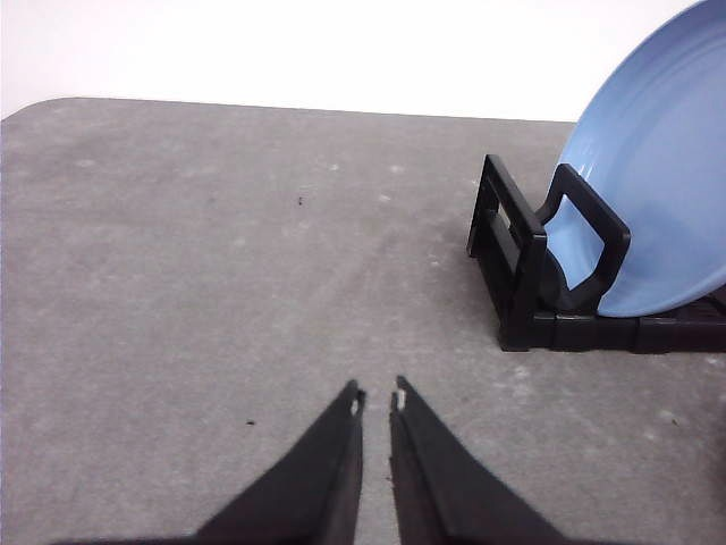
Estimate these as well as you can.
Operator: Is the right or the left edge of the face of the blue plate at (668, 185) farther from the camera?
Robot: left
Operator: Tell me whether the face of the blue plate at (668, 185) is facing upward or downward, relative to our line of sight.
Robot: up
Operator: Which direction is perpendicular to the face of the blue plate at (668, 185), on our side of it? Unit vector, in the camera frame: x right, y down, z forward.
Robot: (-0.92, -0.32, -0.22)
